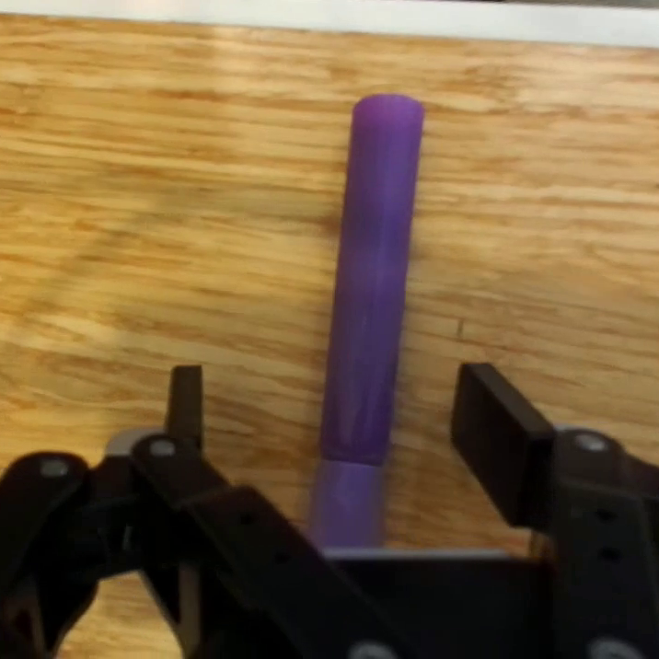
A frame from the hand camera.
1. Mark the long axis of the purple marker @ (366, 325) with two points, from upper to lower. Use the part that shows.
(388, 95) and (346, 551)
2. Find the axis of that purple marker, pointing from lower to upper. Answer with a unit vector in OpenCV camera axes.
(0.09, -0.99, 0.09)
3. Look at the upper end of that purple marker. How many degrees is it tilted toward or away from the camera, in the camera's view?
6 degrees away from the camera
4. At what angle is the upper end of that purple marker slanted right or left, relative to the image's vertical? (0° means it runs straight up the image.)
5 degrees right
